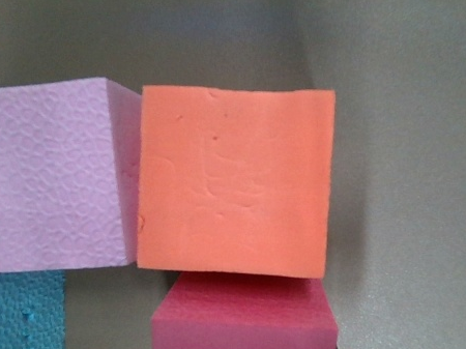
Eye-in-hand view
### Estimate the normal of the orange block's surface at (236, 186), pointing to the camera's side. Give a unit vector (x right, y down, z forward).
(-0.15, -0.03, -0.99)

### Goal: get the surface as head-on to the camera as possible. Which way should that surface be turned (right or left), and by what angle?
Turn it right by 8°

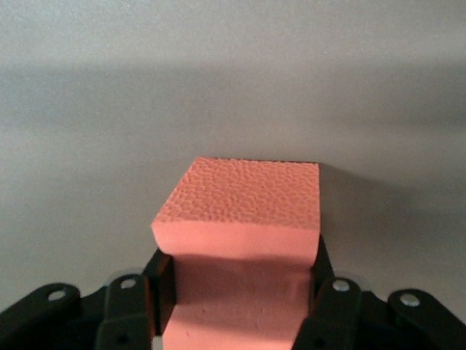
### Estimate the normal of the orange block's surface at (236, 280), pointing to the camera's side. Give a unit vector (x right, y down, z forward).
(-0.19, 0.41, -0.89)

